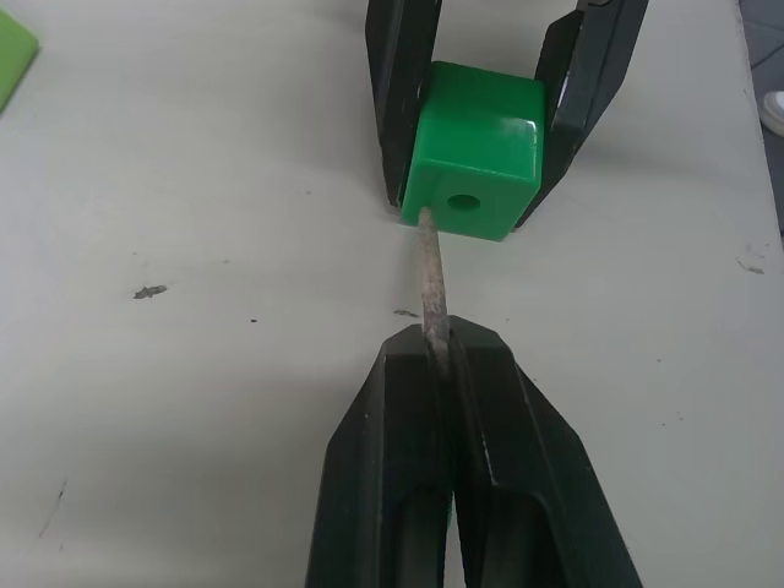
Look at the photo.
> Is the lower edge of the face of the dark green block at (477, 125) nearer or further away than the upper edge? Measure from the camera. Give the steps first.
Normal (right, down, forward): [0.07, -0.29, -0.96]
Result: nearer
